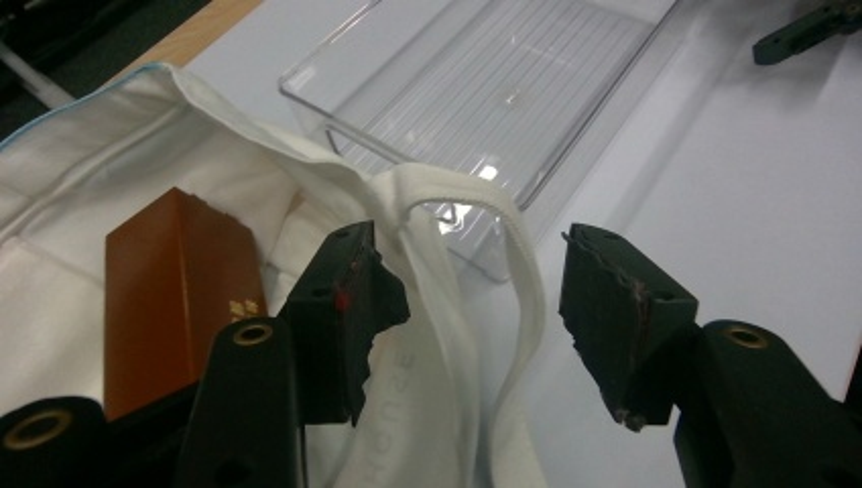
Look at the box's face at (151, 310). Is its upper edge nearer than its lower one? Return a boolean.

false

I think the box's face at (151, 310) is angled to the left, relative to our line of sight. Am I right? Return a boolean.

true

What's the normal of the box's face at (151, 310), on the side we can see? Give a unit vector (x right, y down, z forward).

x=-0.36, y=-0.36, z=-0.86

